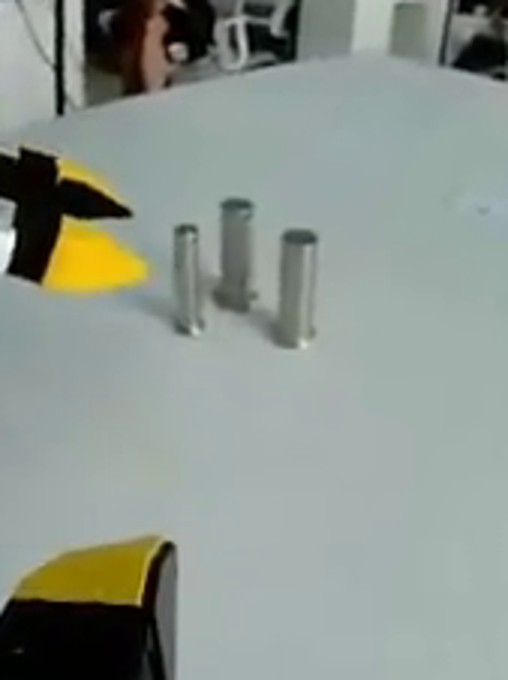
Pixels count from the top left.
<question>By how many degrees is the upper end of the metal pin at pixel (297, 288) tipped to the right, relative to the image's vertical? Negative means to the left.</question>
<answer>4</answer>
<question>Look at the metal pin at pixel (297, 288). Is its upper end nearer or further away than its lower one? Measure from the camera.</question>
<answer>Nearer</answer>
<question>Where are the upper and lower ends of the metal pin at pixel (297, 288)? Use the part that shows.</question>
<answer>(301, 229) and (294, 347)</answer>
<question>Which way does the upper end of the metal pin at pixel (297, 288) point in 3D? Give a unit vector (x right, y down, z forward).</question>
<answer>(0.02, -0.81, -0.58)</answer>
